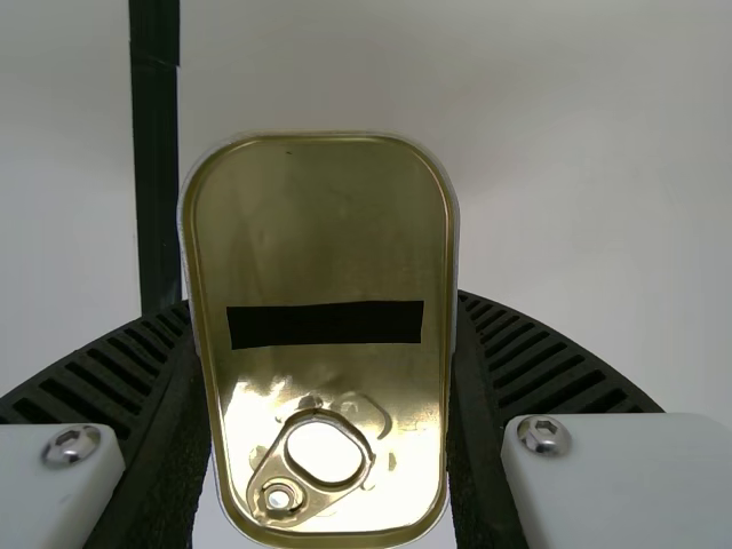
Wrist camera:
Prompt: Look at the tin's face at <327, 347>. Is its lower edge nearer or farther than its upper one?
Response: farther

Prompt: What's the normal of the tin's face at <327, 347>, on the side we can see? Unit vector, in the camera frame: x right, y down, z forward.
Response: x=0.02, y=0.17, z=-0.98

